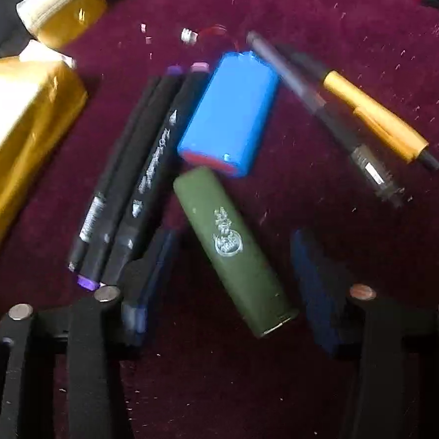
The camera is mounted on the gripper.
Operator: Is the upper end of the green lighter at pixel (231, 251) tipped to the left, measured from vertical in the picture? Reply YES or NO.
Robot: YES
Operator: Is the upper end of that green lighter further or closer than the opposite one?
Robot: further
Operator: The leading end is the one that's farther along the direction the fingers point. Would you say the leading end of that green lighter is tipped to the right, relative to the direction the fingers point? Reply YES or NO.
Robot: NO
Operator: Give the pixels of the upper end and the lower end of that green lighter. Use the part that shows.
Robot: (187, 172) and (277, 328)
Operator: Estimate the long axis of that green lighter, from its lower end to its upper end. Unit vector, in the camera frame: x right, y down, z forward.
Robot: x=-0.45, y=-0.81, z=0.38
